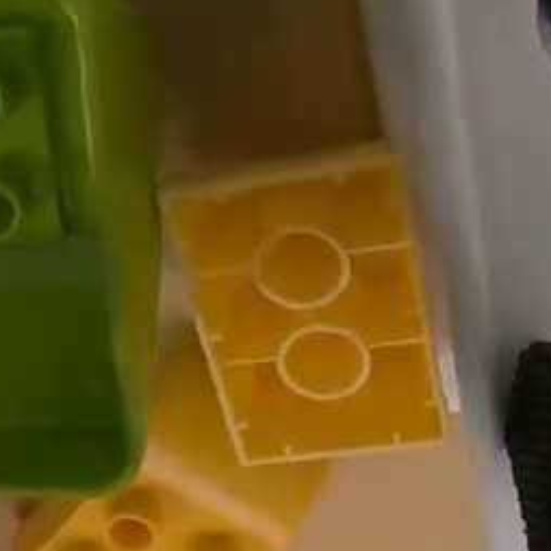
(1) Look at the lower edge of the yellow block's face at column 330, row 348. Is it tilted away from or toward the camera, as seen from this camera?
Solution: away
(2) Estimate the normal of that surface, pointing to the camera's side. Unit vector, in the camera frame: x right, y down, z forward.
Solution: [-0.08, 0.56, -0.83]
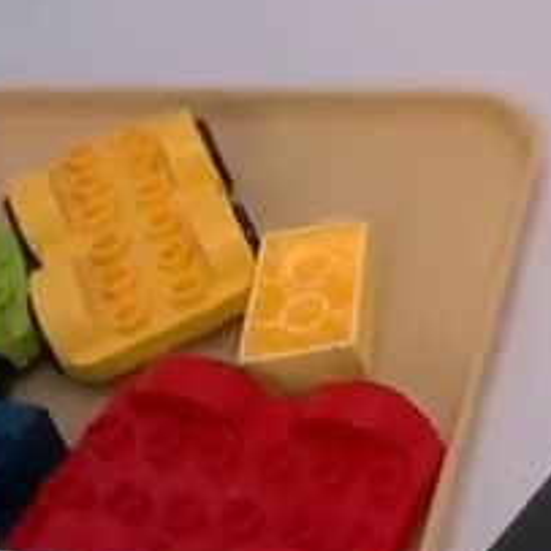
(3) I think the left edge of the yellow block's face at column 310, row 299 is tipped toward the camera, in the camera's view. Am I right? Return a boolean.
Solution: false
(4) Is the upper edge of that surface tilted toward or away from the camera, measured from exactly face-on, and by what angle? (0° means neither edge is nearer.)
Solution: away by 41°
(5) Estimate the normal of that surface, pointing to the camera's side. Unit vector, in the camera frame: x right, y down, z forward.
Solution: [-0.25, -0.66, -0.71]
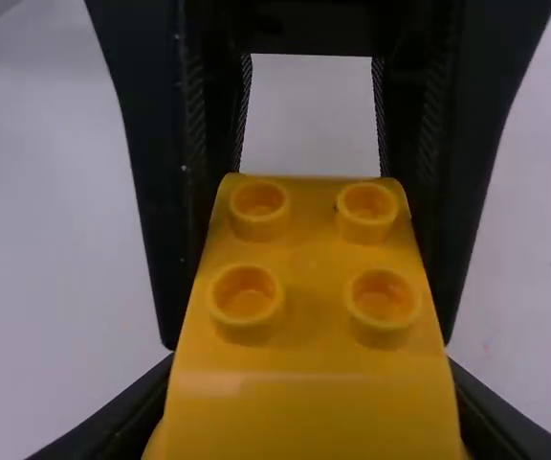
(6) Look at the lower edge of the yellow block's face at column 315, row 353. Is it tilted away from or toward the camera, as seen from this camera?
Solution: toward
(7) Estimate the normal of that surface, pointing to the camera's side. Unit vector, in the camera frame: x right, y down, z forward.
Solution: [-0.01, -0.65, -0.76]
